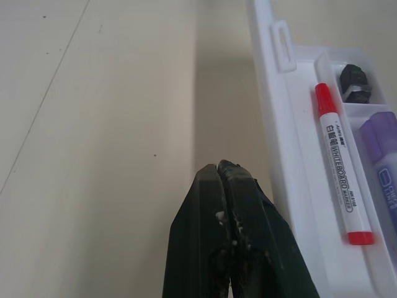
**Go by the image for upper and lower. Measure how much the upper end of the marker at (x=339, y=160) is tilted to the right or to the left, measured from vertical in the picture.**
to the left by 15°

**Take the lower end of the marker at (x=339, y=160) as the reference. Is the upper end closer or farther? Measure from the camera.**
farther

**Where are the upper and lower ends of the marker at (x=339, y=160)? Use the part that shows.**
(x=319, y=83) and (x=362, y=244)

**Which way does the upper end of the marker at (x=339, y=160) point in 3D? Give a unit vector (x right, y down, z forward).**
x=-0.01, y=-0.91, z=0.42

